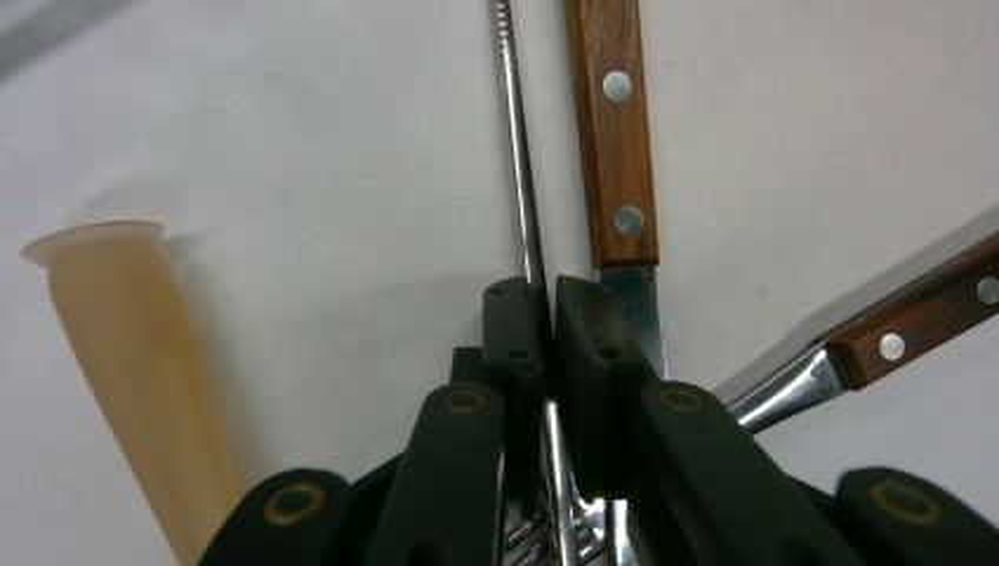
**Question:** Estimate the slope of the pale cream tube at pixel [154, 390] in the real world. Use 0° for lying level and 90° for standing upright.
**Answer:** 4°

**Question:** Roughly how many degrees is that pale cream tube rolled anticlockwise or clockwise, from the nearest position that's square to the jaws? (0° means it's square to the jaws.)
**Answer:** 19° anticlockwise

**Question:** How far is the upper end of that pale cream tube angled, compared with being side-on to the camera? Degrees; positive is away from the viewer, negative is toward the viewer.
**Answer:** -3

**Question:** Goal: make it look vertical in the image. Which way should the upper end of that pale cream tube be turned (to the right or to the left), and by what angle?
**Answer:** Turn it 22° right

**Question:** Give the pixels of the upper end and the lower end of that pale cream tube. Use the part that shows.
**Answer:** [87, 225] and [219, 550]

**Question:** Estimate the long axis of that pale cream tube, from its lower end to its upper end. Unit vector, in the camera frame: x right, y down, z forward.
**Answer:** x=-0.32, y=-0.94, z=-0.08

